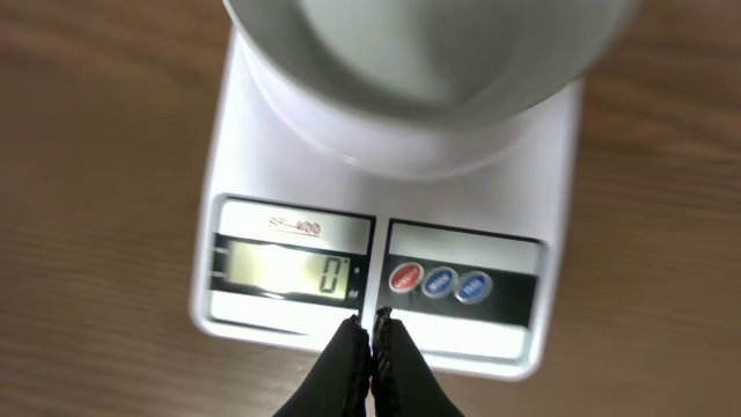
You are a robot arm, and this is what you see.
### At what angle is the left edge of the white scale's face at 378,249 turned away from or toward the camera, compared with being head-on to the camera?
1° toward

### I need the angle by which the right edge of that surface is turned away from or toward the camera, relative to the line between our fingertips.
0°

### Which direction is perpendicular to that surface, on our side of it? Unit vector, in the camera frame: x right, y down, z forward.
[-0.01, 0.04, -1.00]

